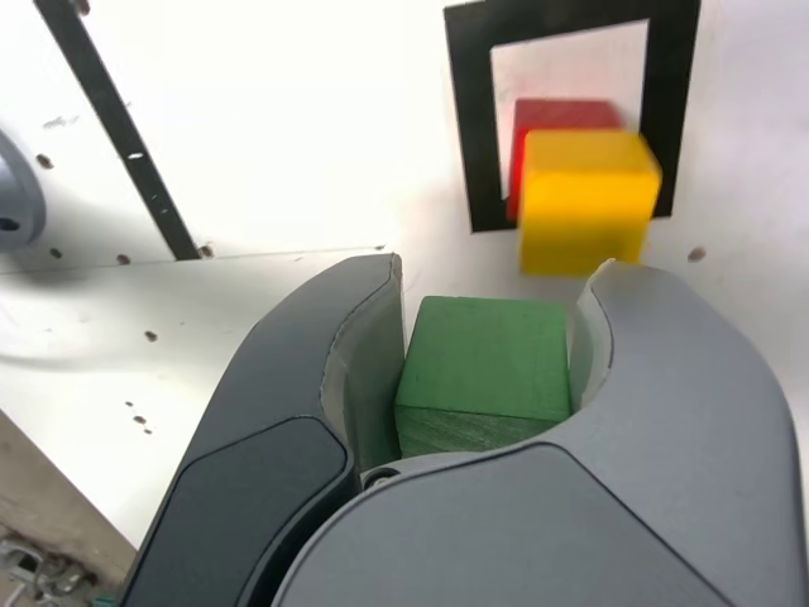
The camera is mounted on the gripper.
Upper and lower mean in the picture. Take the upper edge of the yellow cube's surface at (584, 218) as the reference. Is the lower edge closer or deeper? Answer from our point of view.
deeper
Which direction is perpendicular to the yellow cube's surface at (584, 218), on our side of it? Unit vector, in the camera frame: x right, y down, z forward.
x=-0.20, y=0.57, z=-0.80
